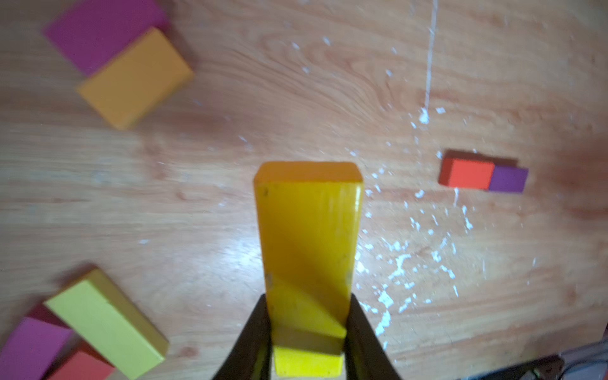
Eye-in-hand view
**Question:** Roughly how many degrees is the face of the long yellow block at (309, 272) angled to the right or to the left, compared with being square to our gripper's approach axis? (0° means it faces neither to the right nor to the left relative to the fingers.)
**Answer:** 1 deg right

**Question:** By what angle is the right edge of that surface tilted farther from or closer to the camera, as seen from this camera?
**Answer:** 2 deg farther

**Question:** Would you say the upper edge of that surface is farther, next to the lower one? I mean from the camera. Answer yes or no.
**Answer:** no

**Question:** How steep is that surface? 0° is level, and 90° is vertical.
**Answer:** 19 deg

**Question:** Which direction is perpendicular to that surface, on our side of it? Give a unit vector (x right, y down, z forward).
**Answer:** [0.00, 0.43, -0.90]

